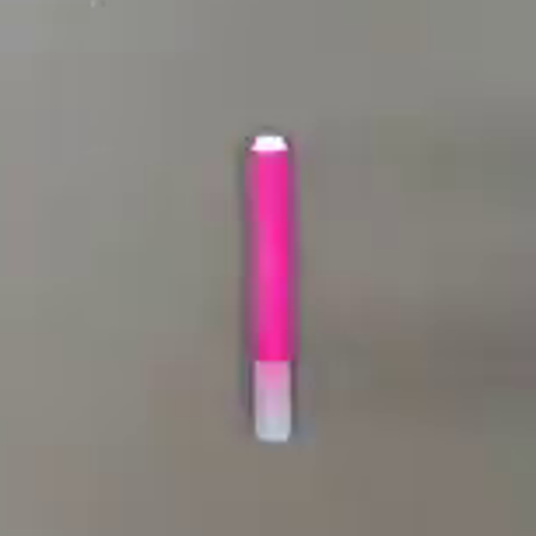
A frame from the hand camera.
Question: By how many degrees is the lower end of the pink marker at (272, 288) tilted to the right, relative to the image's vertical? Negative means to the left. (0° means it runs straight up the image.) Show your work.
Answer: Ends: lower (275, 443); upper (269, 134)
Result: 1

